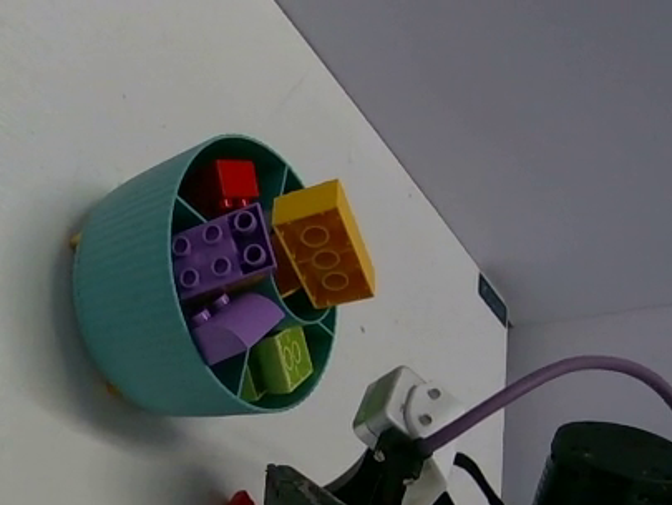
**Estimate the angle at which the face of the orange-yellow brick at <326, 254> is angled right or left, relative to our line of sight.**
left by 3°

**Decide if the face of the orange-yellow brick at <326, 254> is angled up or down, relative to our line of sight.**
down

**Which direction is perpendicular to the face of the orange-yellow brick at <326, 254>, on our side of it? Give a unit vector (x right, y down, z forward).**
x=-0.02, y=0.69, z=-0.72

